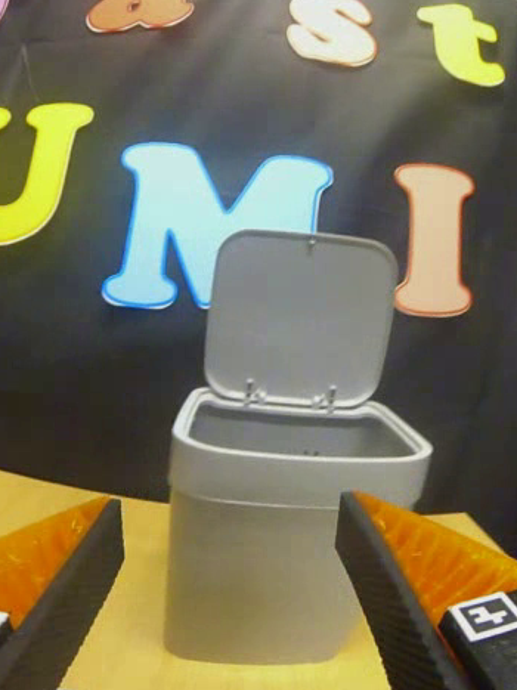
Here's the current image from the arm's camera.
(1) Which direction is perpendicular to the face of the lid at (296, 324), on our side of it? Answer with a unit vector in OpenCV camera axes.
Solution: x=0.07, y=0.31, z=-0.95
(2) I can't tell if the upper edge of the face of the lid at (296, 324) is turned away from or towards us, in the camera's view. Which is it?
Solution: towards
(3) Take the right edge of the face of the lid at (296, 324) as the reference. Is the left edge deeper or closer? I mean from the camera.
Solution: closer
